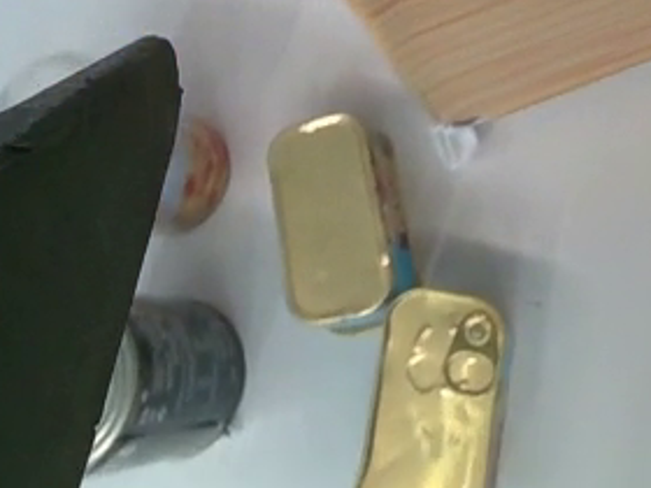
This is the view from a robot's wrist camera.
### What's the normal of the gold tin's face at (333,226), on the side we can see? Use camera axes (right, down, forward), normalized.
[-0.31, -0.12, -0.94]

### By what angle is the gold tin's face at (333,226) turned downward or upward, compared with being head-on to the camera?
8° up.

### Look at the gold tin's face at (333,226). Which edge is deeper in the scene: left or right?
Left.

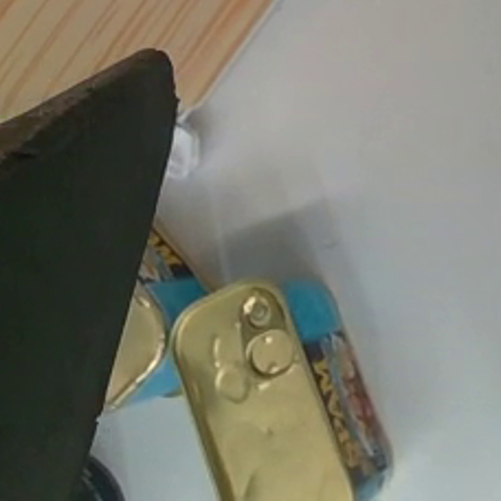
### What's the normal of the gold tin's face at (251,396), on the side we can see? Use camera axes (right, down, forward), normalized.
[-0.48, 0.07, -0.88]

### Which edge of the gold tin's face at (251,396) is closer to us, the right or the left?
Right.

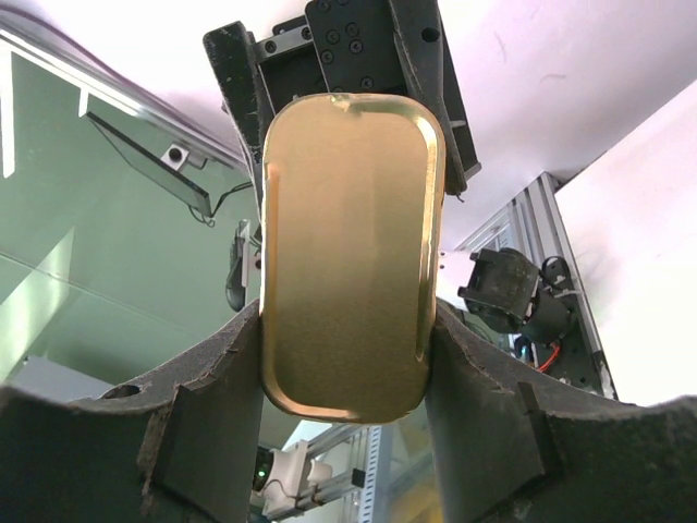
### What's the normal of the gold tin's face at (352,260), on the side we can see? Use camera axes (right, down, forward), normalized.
[-0.05, 0.15, -0.99]

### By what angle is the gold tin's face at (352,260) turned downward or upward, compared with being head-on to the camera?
9° down.

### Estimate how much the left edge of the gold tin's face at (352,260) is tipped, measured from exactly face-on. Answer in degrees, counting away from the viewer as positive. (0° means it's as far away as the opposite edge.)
2

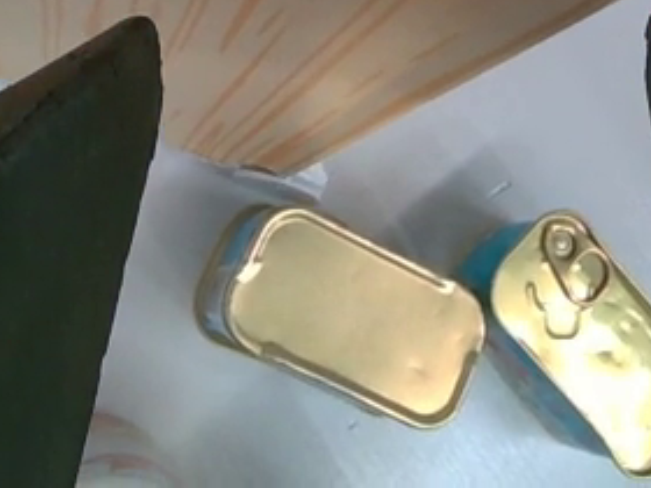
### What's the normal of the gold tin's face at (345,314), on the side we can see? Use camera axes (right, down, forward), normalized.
[0.27, -0.01, -0.96]

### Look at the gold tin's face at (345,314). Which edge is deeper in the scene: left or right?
Right.

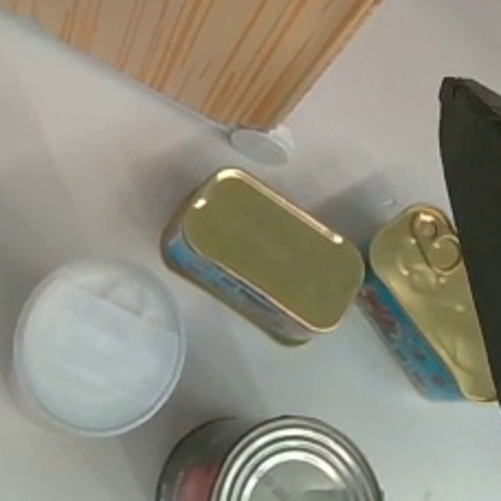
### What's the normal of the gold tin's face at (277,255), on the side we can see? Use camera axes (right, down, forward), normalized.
[0.26, -0.19, -0.95]

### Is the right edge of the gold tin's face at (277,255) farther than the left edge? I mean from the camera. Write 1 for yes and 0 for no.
1

